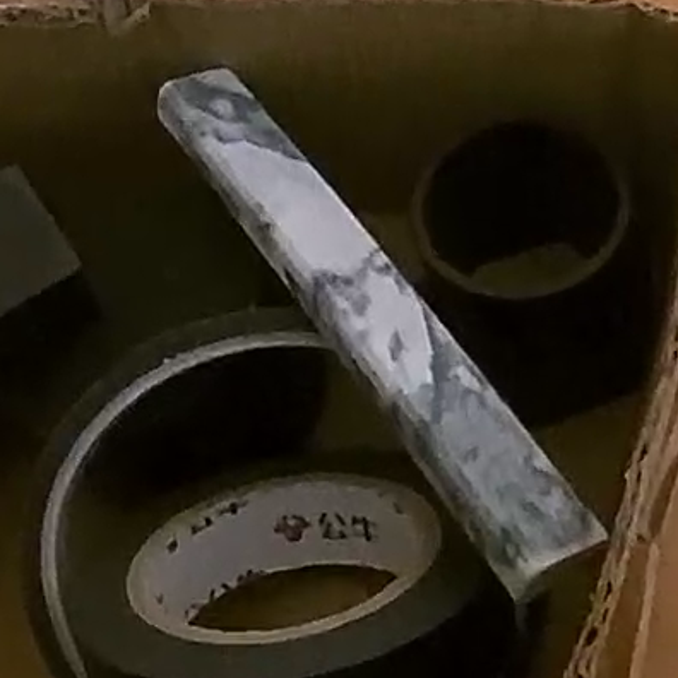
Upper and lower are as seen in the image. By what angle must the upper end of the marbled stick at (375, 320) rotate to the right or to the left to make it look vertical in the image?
turn it 38° to the right

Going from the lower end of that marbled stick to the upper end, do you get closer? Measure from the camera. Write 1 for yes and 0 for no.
0

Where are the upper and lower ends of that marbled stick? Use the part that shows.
(176, 75) and (569, 570)

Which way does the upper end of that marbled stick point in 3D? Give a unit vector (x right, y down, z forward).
(-0.52, -0.68, 0.53)

